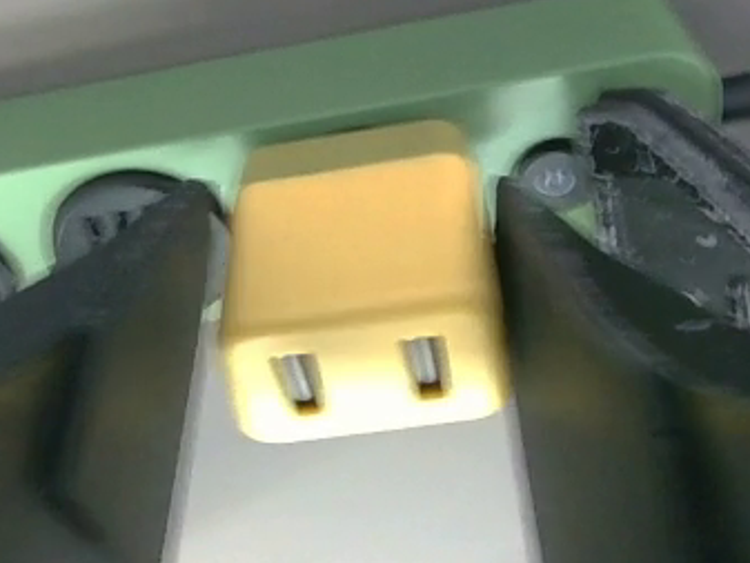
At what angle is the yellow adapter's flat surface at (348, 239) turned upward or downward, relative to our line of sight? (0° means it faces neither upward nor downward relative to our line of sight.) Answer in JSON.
{"direction": "up", "degrees": 42}

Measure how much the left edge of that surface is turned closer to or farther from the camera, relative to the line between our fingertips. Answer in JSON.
{"direction": "farther", "degrees": 8}

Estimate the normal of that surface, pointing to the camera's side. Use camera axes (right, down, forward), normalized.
x=-0.13, y=-0.63, z=-0.76

